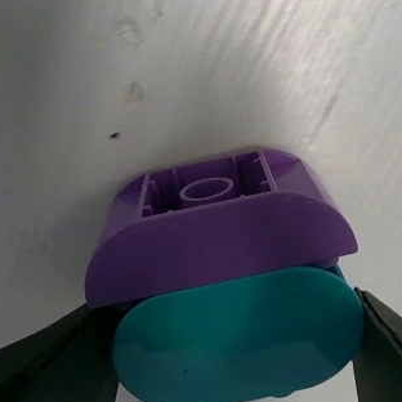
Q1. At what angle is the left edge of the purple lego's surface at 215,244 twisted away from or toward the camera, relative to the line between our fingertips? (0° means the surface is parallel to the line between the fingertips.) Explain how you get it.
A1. Normal (right, down, forward): [-0.02, 0.36, -0.93]
Line between the fingertips: [0.99, 0.00, -0.12]
Result: Toward by 5 deg.

